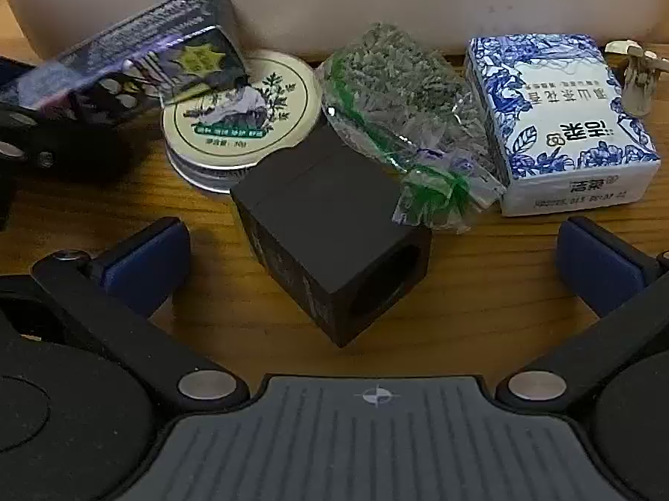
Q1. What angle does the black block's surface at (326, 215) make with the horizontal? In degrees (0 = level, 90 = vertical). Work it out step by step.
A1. Normal (right, down, forward): (-0.12, -0.49, -0.86)
Up: (-0.07, -0.51, -0.86)
Result: 3°

